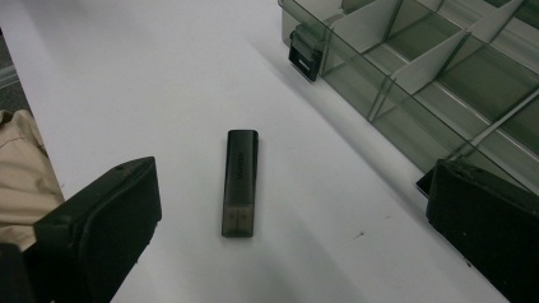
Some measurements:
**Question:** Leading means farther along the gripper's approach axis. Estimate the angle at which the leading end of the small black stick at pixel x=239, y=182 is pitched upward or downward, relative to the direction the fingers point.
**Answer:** up by 45°

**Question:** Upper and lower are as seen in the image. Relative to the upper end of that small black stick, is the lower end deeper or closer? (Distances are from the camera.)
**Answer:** closer

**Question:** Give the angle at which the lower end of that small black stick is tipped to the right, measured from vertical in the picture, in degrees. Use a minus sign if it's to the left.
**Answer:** -3

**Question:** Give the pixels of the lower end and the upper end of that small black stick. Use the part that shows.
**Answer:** x=236, y=236 and x=242, y=129

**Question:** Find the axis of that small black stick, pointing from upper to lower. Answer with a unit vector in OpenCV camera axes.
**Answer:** x=-0.01, y=0.89, z=-0.45

